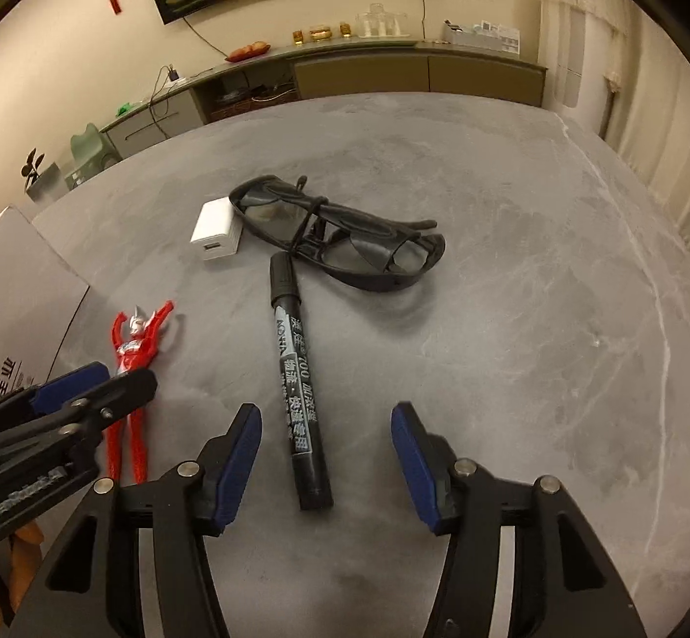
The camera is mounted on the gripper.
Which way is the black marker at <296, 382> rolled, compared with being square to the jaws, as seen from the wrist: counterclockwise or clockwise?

Counterclockwise.

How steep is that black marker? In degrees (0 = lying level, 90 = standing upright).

2°.

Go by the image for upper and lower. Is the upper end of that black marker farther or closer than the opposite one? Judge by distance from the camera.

Farther.

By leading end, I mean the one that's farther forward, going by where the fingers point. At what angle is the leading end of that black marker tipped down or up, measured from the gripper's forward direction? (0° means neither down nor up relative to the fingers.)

Up by 46°.

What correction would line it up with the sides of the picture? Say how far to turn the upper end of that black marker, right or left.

Turn it right by 8°.

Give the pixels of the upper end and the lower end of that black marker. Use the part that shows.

<280, 251> and <316, 511>

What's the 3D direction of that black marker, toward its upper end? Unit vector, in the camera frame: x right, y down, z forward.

(-0.20, -0.84, 0.51)

